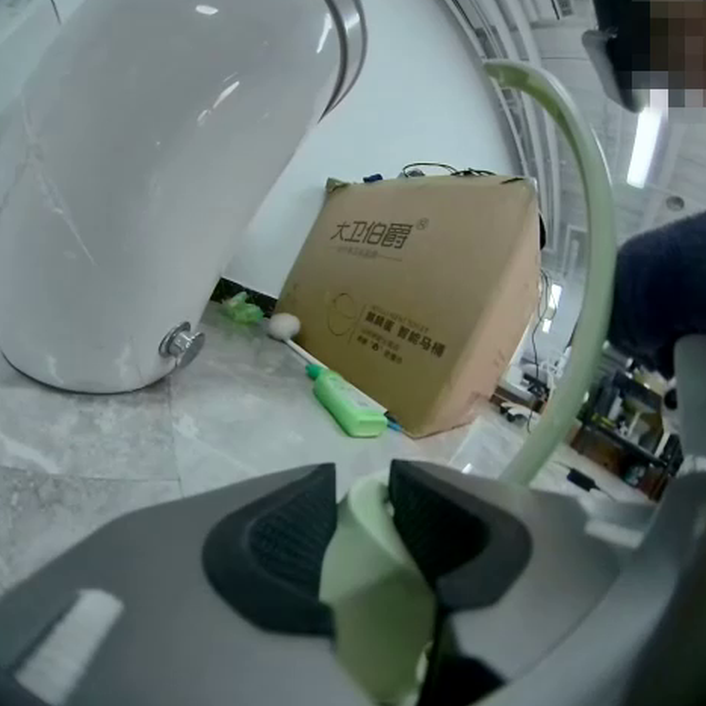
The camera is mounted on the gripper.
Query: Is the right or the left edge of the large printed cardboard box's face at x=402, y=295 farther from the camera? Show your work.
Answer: Normal (right, down, forward): x=-0.65, y=-0.17, z=-0.74
Result: Left
